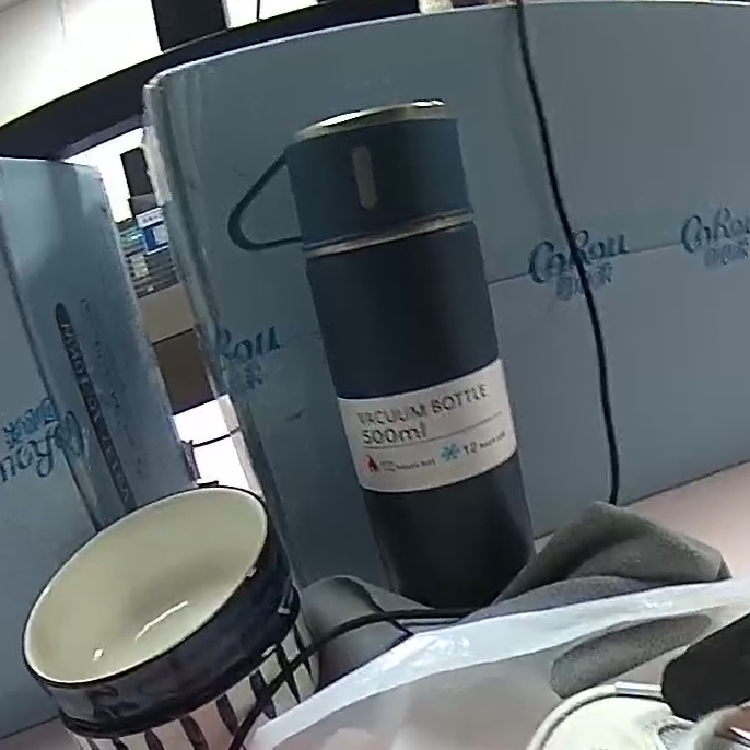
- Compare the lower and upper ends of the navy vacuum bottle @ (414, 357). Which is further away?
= Lower.
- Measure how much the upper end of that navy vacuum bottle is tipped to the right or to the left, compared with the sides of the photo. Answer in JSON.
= {"direction": "left", "degrees": 12}
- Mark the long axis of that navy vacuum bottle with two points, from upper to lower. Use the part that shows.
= (363, 110) and (473, 607)
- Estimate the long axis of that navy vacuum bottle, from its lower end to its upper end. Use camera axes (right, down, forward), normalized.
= [-0.24, -0.95, -0.19]
